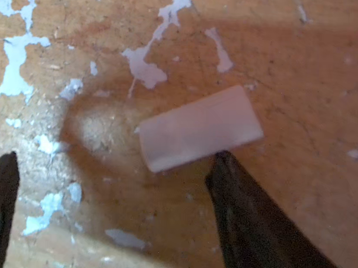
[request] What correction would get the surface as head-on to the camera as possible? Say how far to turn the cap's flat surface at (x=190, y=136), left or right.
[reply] turn it 3° right
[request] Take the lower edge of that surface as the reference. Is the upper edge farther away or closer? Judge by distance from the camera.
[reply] closer
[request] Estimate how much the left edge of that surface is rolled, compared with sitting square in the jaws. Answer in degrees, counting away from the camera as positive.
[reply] 16
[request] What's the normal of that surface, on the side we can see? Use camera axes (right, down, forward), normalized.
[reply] (-0.08, 0.35, -0.93)
